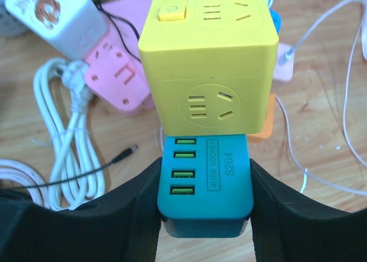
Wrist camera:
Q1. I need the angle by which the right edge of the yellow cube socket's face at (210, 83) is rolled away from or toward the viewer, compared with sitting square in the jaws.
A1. Away by 2°

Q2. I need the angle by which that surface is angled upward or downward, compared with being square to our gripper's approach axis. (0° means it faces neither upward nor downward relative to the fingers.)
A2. Down by 1°

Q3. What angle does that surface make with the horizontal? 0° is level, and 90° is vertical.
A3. 66°

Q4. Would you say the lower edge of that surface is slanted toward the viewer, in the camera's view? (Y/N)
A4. N

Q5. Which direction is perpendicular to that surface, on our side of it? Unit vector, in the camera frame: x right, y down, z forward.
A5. [-0.06, 0.77, -0.64]

